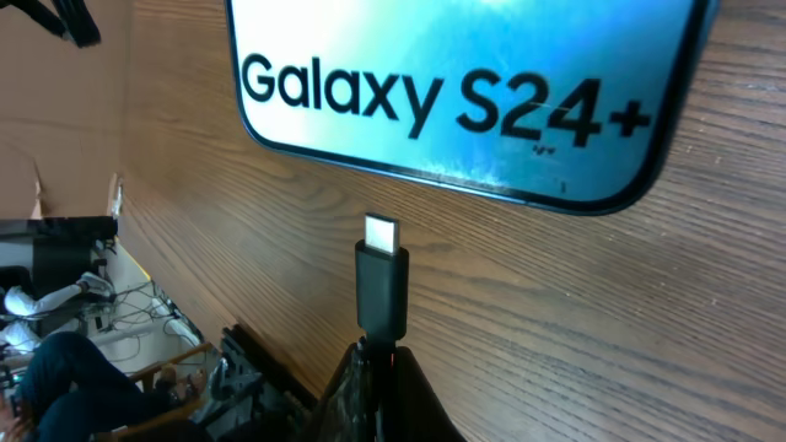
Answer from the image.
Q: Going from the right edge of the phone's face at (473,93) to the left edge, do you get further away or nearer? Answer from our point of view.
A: further away
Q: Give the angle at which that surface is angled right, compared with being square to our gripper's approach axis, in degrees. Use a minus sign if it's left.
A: -28
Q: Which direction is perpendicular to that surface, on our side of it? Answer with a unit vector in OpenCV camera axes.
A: (-0.46, 0.30, -0.83)
